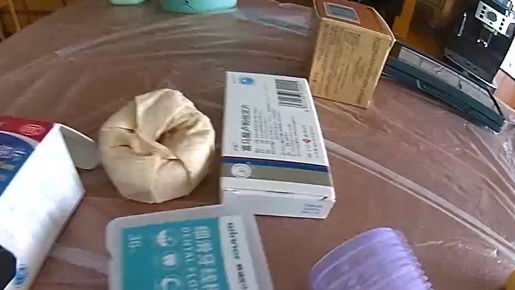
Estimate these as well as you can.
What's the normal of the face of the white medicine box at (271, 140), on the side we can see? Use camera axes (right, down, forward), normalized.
x=0.13, y=-0.72, z=-0.69
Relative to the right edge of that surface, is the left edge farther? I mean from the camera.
no
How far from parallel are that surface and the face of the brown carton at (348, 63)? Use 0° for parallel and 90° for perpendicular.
88 deg
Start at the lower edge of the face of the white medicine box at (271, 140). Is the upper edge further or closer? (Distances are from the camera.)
further
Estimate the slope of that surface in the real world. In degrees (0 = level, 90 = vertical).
1 deg
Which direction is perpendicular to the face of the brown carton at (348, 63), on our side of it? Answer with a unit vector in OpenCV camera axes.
x=-0.15, y=0.65, z=-0.75
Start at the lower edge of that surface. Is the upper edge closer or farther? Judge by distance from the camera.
closer
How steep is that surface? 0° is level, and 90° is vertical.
89 deg
